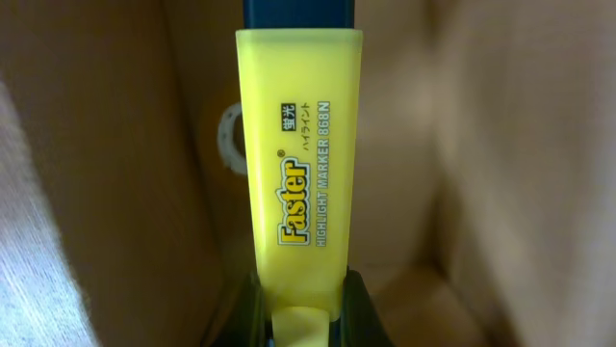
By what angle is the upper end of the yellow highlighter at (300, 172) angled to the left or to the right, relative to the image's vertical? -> Left by 2°.
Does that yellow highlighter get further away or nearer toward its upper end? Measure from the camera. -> Nearer.
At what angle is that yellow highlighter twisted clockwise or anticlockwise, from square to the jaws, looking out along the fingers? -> Anticlockwise by 2°.
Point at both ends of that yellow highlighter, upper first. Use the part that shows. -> (293, 0) and (306, 345)
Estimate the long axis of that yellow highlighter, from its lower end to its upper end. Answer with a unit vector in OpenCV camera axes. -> (-0.03, -0.94, -0.33)
